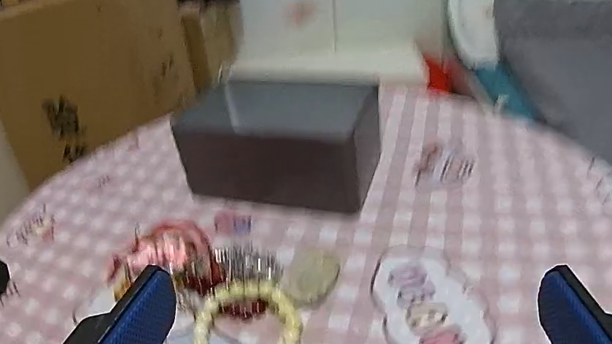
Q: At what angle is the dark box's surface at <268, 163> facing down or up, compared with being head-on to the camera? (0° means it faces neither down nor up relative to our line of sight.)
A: 37° down
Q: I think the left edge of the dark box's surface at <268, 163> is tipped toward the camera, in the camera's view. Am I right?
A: no
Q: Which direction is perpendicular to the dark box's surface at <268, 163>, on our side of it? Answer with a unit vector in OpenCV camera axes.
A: x=-0.32, y=0.57, z=-0.76
